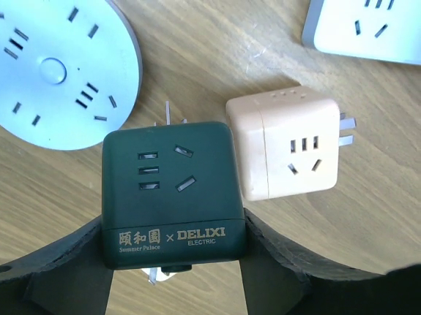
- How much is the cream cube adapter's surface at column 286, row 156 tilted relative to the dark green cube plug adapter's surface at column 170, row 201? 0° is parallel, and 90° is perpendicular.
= 40°.
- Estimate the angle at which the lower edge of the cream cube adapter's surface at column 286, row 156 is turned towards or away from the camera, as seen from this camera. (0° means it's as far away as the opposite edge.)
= Away from the camera by 24°.
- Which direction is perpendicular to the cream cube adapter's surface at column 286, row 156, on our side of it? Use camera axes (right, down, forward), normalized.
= x=0.05, y=0.39, z=-0.92
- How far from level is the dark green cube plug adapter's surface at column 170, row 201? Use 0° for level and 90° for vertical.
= 41°.
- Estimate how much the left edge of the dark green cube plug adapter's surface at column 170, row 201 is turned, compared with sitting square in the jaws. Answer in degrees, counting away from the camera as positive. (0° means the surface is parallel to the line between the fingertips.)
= 0
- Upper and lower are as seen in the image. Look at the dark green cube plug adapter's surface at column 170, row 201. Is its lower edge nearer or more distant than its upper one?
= Nearer.
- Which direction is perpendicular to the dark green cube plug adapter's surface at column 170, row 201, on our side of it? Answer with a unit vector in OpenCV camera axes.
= x=0.07, y=-0.29, z=-0.95
